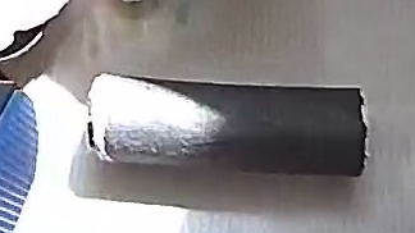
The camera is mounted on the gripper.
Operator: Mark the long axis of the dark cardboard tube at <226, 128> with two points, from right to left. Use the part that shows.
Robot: <366, 134> and <86, 116>
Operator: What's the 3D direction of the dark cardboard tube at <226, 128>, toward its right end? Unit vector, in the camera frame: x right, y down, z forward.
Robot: x=0.99, y=0.06, z=-0.10
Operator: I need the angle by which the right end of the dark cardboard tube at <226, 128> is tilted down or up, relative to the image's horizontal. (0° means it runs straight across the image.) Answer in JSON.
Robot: {"direction": "down", "degrees": 4}
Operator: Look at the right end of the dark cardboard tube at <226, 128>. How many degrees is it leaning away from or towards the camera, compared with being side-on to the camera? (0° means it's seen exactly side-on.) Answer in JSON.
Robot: {"direction": "towards", "degrees": 4}
